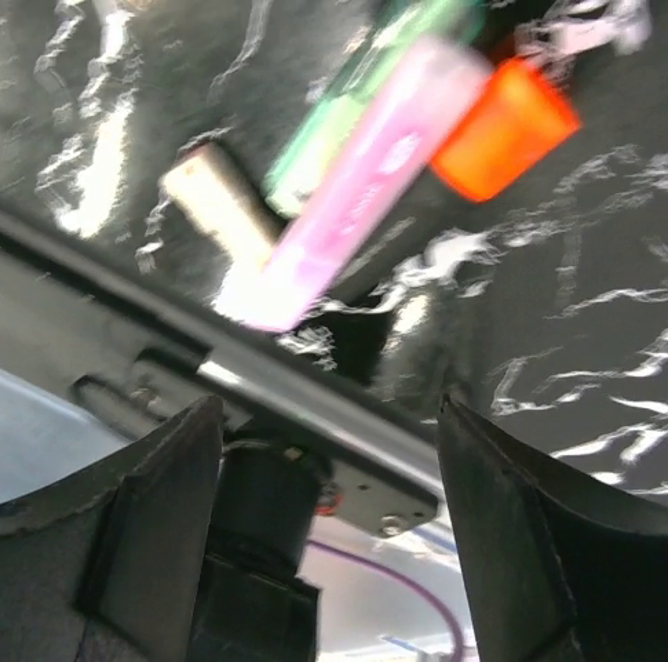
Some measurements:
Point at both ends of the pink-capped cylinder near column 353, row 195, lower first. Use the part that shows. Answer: column 258, row 332 and column 461, row 39
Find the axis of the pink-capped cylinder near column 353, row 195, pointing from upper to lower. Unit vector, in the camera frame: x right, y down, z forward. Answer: (-0.48, 0.55, 0.68)
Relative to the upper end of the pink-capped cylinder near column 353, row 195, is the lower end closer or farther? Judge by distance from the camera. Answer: farther
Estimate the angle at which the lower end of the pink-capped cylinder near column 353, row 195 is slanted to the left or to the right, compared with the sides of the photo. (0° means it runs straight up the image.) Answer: left by 35 degrees
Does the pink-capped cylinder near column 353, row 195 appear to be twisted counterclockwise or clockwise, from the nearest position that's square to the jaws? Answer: CW
